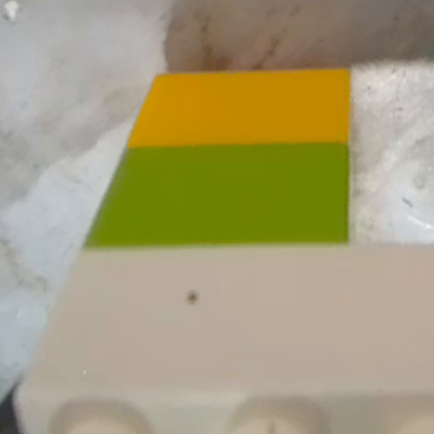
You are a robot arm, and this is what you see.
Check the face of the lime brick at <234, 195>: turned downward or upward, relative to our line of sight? Upward.
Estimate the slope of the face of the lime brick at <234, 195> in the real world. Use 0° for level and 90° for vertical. 89 degrees.
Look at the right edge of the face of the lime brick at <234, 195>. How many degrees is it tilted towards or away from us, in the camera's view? 5 degrees towards us.
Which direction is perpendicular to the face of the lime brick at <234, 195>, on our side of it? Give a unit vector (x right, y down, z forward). [-0.08, -0.73, -0.68]
